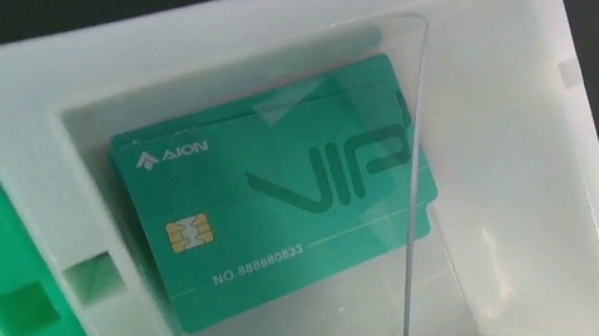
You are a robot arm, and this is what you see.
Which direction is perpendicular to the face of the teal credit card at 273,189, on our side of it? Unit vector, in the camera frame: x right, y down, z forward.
(0.31, -0.03, -0.95)
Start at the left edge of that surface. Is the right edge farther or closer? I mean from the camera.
farther
